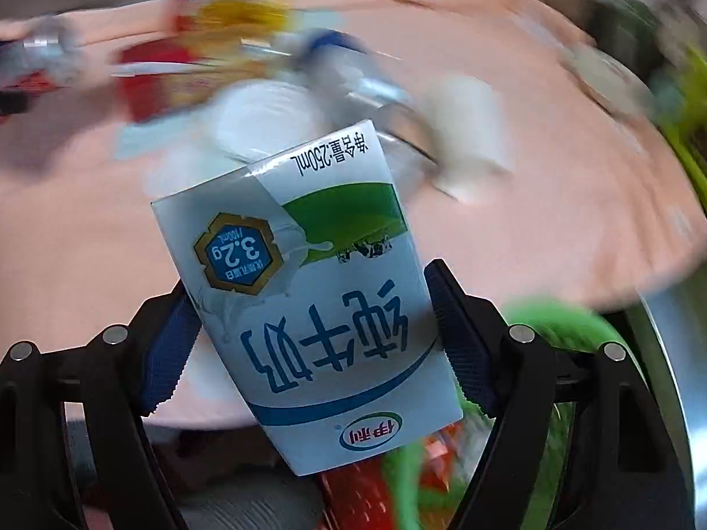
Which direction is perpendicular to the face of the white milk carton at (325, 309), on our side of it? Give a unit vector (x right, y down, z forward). (0.18, 0.23, -0.96)
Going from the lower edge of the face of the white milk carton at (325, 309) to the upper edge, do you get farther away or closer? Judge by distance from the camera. closer
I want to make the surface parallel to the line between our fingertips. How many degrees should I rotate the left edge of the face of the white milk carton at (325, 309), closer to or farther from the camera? turn it 4 deg farther from the camera
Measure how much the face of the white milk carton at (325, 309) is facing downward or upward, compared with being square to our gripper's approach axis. 17 deg up
